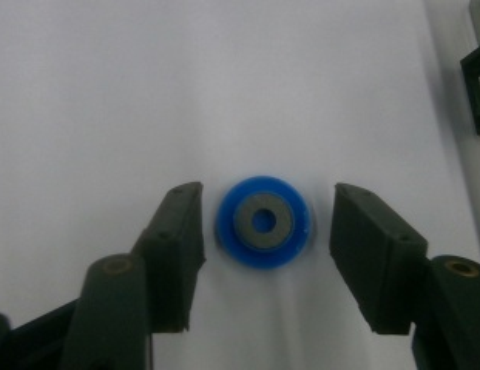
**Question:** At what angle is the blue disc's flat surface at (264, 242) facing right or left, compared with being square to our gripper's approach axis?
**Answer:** 2 degrees left.

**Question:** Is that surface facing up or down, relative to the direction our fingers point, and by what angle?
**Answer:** 24 degrees up.

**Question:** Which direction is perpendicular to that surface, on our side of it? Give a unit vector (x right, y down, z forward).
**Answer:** x=-0.02, y=-0.12, z=-0.99

